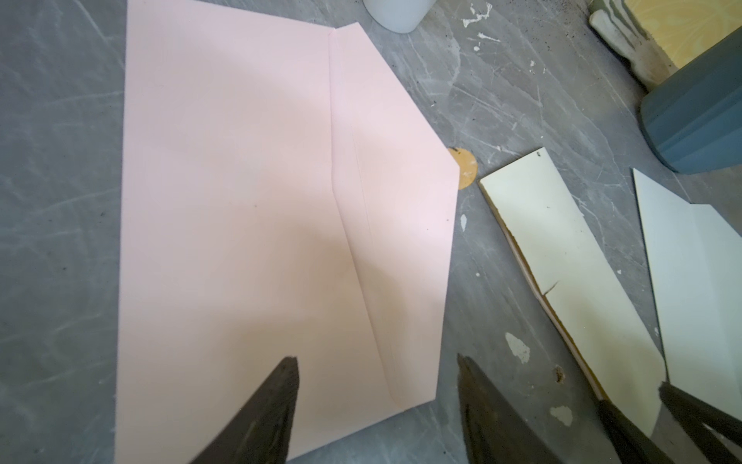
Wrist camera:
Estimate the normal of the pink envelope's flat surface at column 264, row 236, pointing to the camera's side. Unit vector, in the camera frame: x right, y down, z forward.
[0.35, -0.25, -0.90]

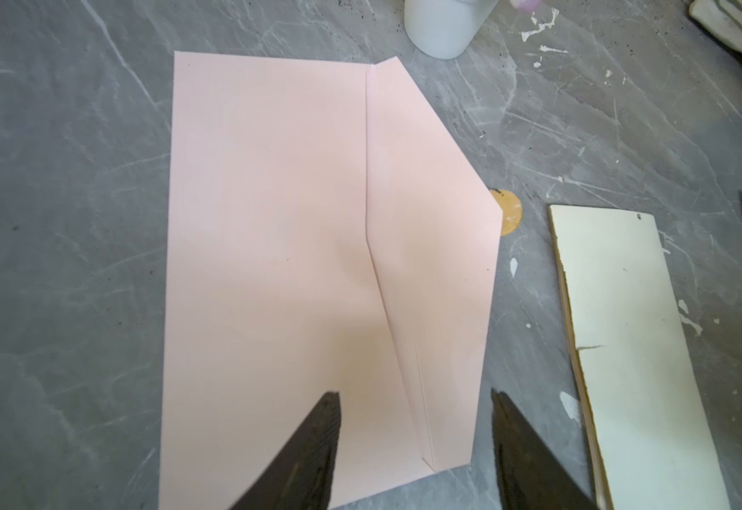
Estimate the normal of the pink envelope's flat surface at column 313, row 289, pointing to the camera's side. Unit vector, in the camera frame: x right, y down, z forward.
[0.11, -0.24, -0.96]

